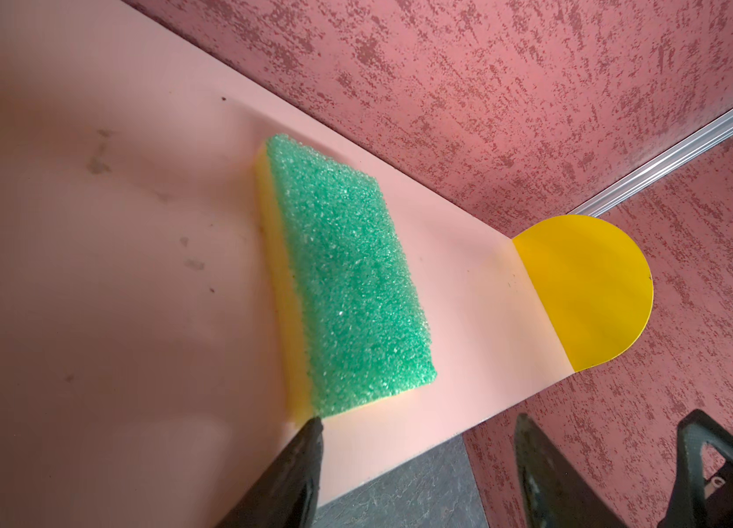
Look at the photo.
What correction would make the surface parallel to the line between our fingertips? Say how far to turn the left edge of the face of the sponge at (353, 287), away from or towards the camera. turn it away from the camera by 45 deg
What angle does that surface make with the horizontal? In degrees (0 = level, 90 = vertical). 2 deg
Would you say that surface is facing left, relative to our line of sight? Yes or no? no
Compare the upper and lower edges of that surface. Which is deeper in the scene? upper
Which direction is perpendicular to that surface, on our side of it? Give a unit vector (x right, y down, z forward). [0.62, -0.46, -0.64]
